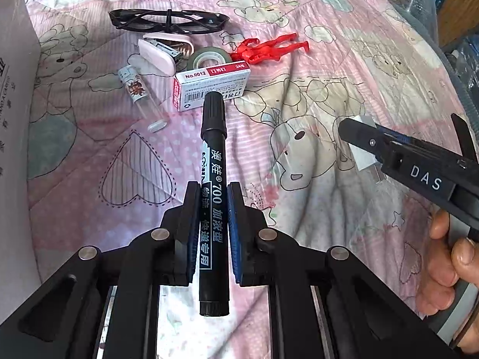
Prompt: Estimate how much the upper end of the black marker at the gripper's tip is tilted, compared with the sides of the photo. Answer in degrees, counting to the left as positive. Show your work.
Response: Ends: upper [213, 92]; lower [214, 316]
Result: 0

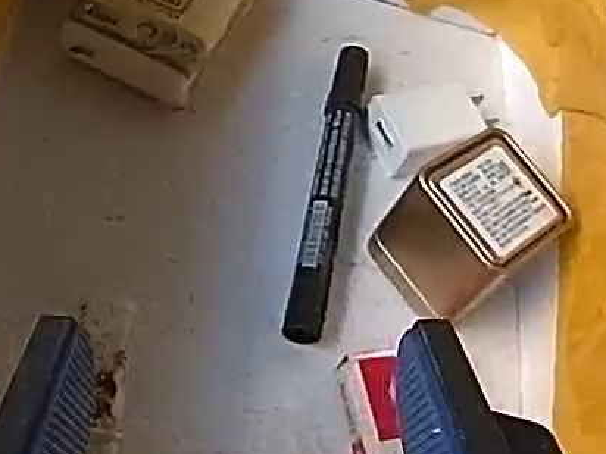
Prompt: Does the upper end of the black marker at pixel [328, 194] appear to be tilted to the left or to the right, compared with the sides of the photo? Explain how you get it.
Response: Ends: upper [355, 45]; lower [298, 342]
Result: to the right

